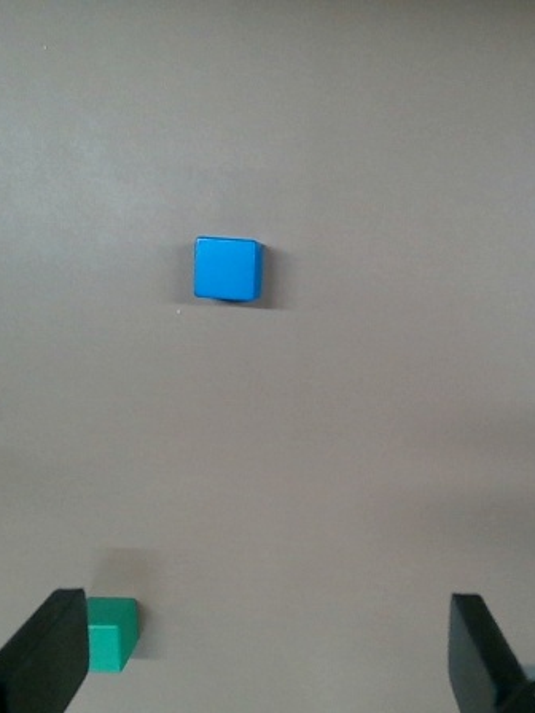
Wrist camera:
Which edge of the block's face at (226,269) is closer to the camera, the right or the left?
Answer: right
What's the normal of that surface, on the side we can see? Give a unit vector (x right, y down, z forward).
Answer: x=-0.08, y=0.10, z=-0.99
